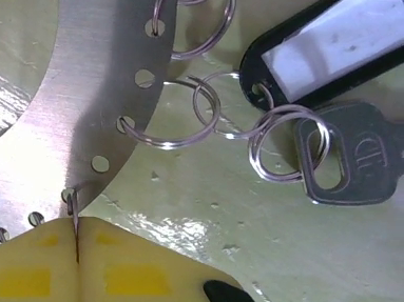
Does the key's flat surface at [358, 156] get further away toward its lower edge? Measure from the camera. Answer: Yes.
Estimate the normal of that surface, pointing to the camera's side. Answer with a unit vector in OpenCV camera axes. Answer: [0.06, 0.34, -0.94]
